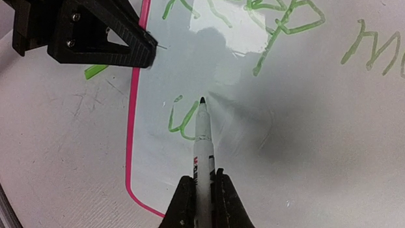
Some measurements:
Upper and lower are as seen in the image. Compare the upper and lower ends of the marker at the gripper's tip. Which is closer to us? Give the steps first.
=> Ends: upper column 202, row 97; lower column 205, row 227
Axis, lower to upper (right, down, forward): (-0.02, -0.65, 0.76)
Result: The lower end
